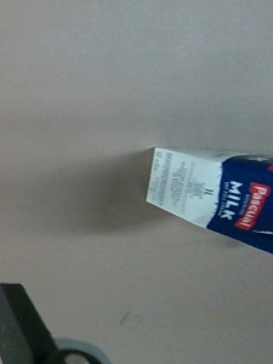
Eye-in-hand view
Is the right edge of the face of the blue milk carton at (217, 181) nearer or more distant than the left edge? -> Nearer.
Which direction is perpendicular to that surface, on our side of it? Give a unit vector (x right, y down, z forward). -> [-0.78, -0.09, -0.62]
